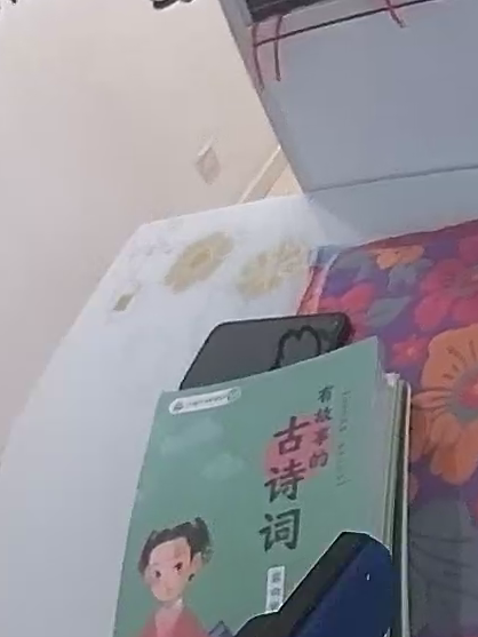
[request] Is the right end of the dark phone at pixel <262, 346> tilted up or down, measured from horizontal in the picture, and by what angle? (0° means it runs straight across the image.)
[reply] 15 degrees up
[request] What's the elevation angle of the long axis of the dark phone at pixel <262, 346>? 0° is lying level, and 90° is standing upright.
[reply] 6 degrees
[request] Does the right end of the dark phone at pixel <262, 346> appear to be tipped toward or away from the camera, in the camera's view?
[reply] toward
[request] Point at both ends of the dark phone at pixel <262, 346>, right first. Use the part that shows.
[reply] <351, 324> and <175, 370>
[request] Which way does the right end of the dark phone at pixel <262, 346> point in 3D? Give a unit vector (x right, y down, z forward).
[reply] x=0.74, y=-0.20, z=-0.64
